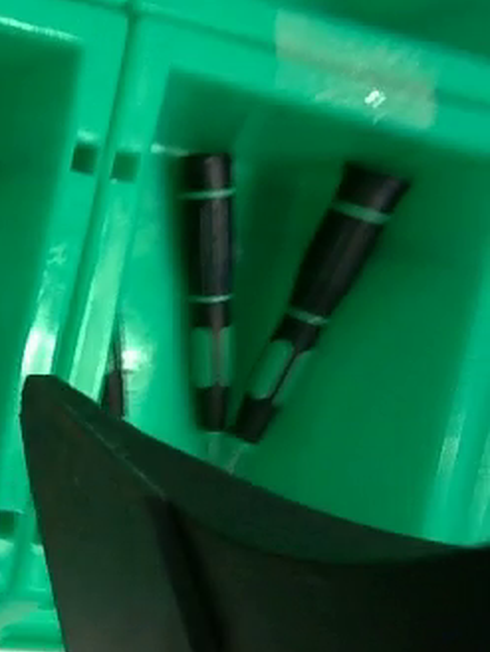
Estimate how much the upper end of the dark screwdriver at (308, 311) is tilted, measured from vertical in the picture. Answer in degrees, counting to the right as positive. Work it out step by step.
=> Ends: upper (380, 171); lower (241, 441)
Result: 27
